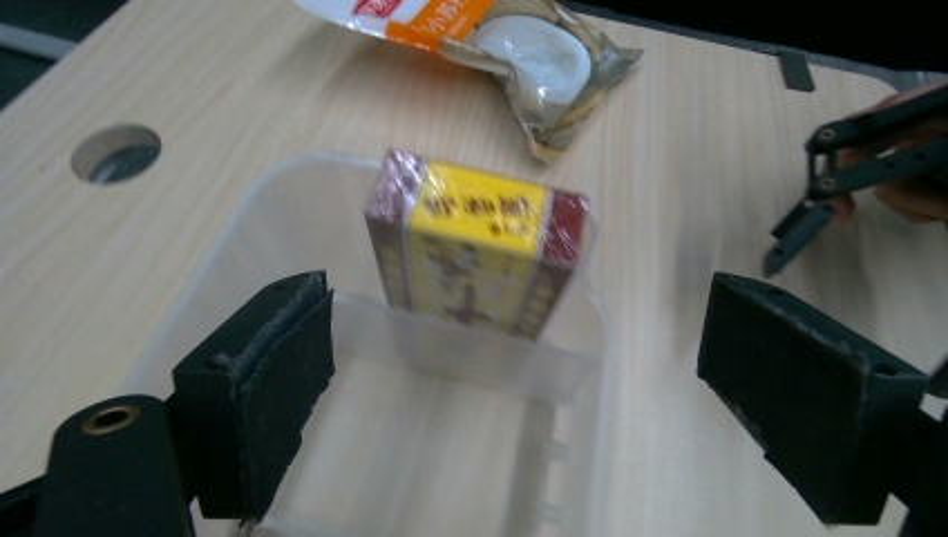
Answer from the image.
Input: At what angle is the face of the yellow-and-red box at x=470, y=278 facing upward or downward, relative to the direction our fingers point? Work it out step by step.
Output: Normal (right, down, forward): x=-0.22, y=0.85, z=-0.47
Fingers: x=0.00, y=-0.30, z=0.95
Result: Down by 43°
